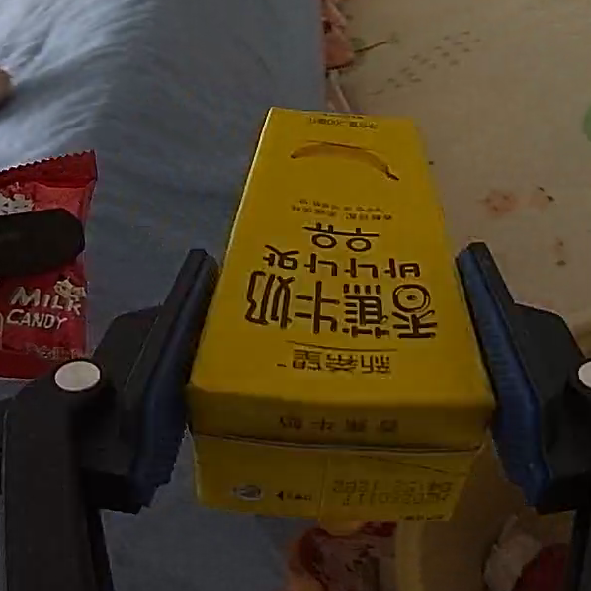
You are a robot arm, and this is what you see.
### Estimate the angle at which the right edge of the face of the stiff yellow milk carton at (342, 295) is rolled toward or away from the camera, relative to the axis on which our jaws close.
4° away from the camera

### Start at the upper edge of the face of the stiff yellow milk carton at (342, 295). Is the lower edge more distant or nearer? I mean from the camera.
Nearer

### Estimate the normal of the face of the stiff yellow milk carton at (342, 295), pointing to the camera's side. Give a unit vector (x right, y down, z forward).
x=0.04, y=-0.75, z=-0.66

